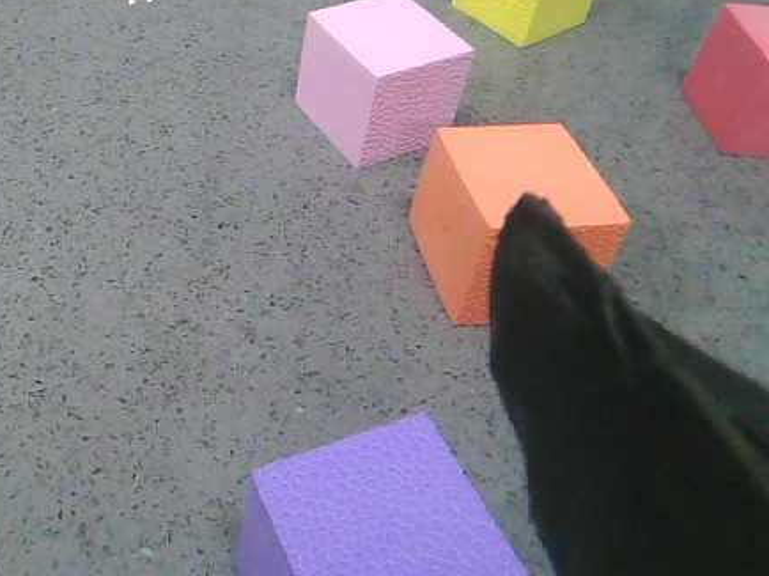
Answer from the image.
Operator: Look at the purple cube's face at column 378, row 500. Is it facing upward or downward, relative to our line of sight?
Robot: up
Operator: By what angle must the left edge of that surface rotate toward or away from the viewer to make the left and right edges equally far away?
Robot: turn it 12° away from the viewer
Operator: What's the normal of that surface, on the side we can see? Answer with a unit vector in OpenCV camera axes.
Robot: [0.18, -0.65, -0.74]
